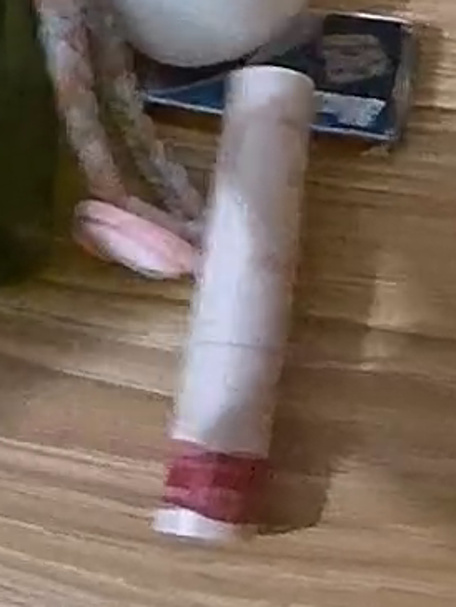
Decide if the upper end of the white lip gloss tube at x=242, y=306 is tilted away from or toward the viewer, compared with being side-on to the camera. away
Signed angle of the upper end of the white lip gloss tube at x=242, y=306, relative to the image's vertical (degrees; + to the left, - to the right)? -9
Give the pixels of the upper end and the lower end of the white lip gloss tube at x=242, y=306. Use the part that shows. x=275, y=67 and x=202, y=540
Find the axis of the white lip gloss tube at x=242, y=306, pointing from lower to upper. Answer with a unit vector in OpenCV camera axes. (0.13, -0.97, 0.19)
